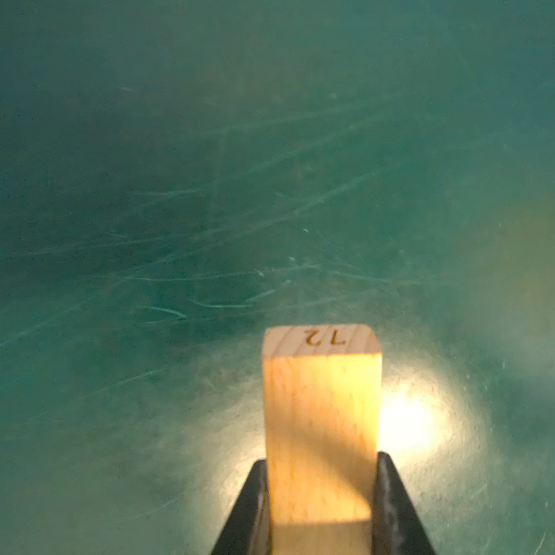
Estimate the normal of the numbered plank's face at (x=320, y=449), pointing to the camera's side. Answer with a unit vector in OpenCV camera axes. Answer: x=-0.08, y=0.23, z=-0.97
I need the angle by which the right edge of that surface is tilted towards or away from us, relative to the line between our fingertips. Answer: 0°.
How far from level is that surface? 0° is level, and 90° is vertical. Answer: 18°.
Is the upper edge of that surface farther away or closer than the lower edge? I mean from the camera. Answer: Closer.
